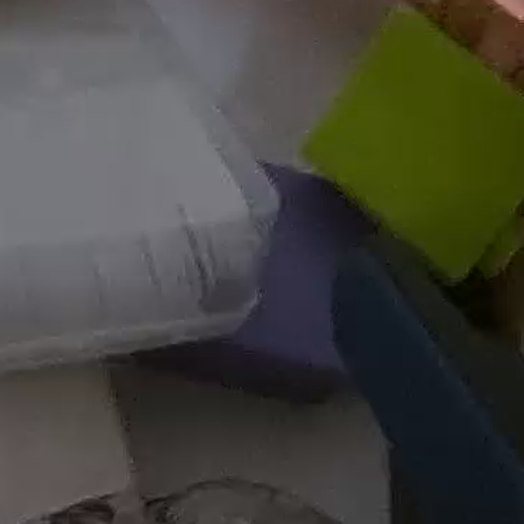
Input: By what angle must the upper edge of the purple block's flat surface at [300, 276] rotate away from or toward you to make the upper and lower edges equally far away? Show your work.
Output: Normal (right, down, forward): x=0.29, y=-0.34, z=-0.90
Result: turn it toward me by 20°
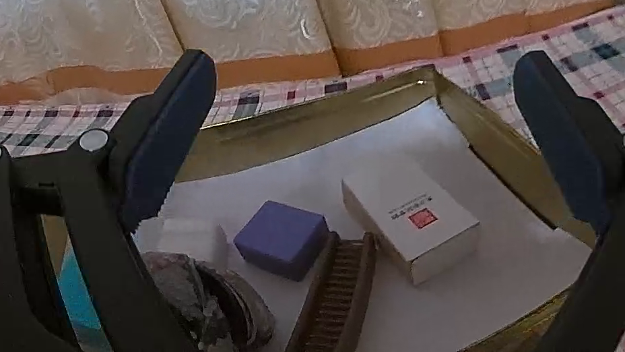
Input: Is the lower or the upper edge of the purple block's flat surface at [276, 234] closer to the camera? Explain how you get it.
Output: Normal (right, down, forward): x=-0.25, y=-0.69, z=-0.68
Result: lower
